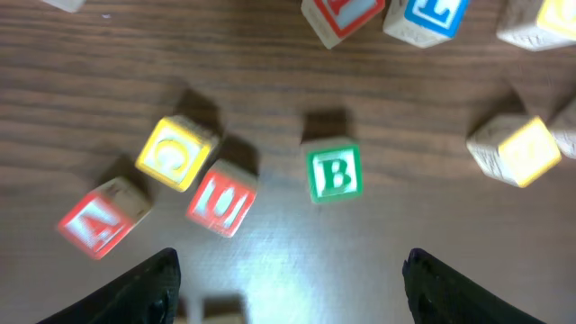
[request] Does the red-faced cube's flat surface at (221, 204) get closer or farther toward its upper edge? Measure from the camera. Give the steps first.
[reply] Normal (right, down, forward): (0.05, 0.21, -0.98)
Result: Closer.
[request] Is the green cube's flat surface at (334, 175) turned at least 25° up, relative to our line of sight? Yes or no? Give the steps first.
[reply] Normal (right, down, forward): (0.05, 0.20, -0.98)
Result: No.
